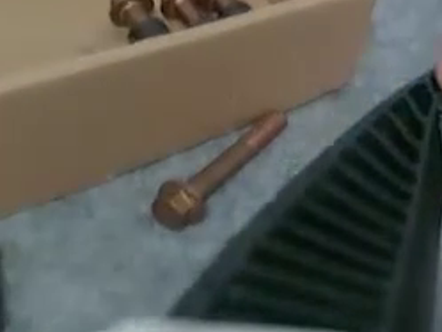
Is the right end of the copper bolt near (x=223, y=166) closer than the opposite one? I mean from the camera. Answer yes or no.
No.
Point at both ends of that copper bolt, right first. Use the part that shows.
(x=284, y=114) and (x=158, y=222)
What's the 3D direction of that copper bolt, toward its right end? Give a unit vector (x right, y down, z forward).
x=0.56, y=-0.49, z=0.68
